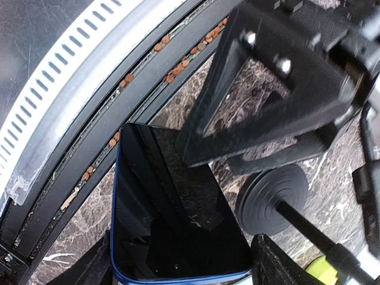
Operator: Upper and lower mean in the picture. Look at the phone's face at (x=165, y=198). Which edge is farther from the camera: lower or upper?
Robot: the upper edge
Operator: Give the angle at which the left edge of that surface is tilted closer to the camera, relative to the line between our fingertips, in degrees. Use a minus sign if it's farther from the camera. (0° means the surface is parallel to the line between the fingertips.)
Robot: 8
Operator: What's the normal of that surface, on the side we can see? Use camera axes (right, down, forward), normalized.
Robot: x=0.14, y=-0.85, z=-0.50
